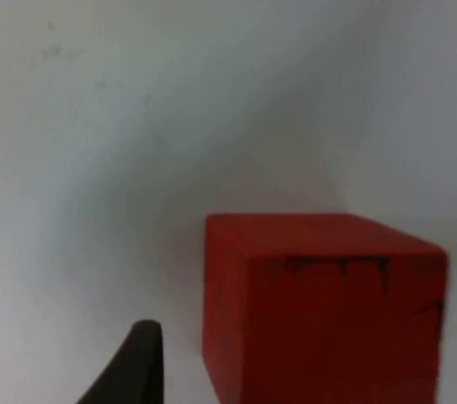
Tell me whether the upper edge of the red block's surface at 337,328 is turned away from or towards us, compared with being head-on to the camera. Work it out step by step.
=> Normal (right, down, forward): [0.24, 0.11, -0.97]
Result: towards
